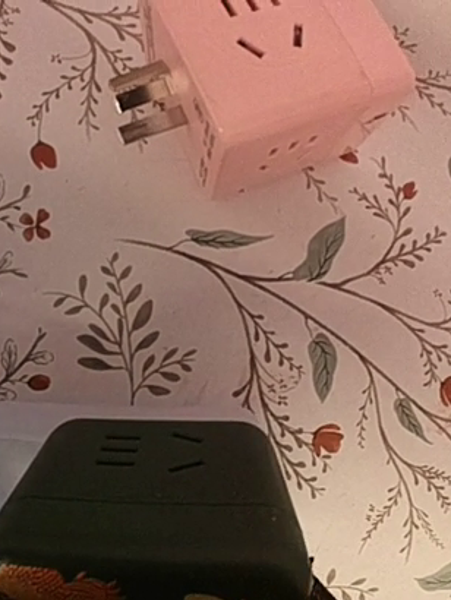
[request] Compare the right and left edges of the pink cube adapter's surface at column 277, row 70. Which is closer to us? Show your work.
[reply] Normal (right, down, forward): x=0.10, y=-0.05, z=-0.99
Result: Left.
